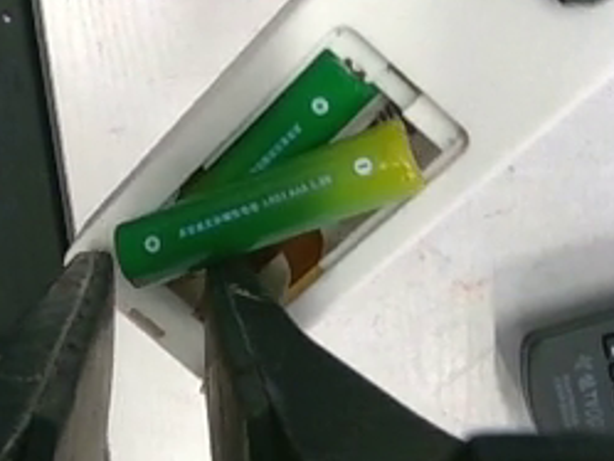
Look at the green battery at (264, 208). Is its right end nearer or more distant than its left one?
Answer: nearer
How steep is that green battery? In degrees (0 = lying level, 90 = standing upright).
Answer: 9°
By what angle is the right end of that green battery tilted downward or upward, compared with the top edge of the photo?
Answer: 20° up
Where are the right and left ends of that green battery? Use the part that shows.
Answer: (413, 154) and (118, 260)
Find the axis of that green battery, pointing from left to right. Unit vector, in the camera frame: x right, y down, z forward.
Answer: [0.92, -0.32, -0.23]
